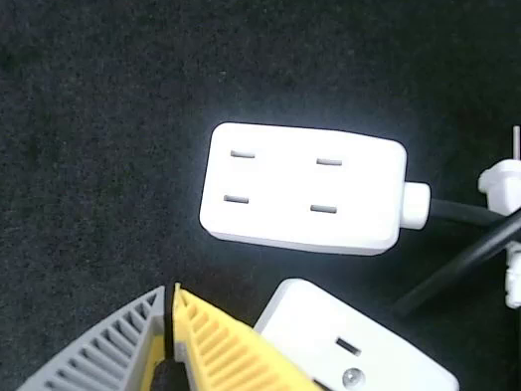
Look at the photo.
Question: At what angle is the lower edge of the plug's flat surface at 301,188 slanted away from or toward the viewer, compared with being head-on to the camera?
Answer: 11 degrees toward

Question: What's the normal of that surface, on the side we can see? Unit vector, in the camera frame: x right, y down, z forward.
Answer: (0.01, -0.18, -0.98)

